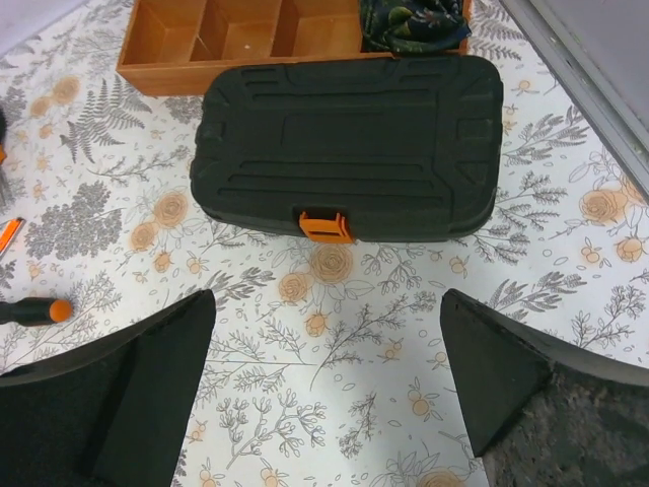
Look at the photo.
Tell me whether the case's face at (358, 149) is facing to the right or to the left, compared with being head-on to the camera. To the left
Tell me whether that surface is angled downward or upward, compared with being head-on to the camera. Upward
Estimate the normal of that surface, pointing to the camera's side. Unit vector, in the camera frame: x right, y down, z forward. (-0.26, -0.21, -0.94)
